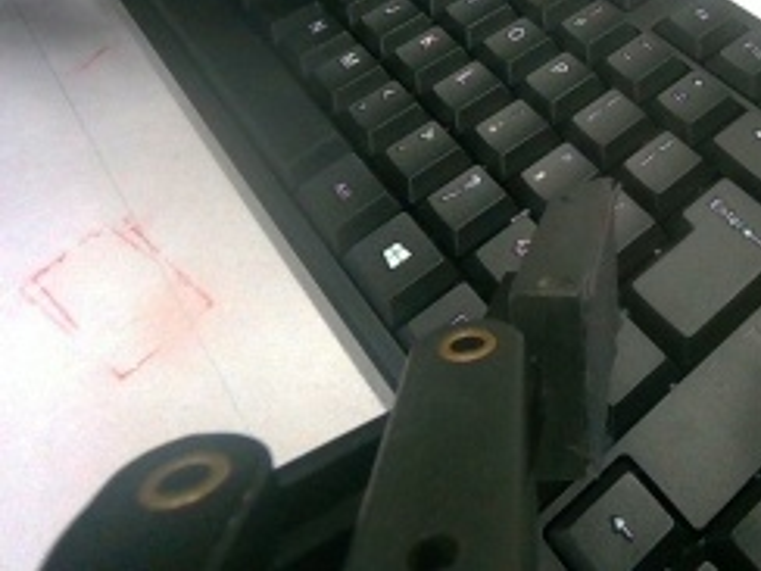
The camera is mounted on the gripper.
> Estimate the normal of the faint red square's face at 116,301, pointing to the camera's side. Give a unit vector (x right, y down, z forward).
x=-0.34, y=-0.48, z=-0.81
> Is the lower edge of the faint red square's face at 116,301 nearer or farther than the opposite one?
Nearer.
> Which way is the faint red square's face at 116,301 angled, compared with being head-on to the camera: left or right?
Left.
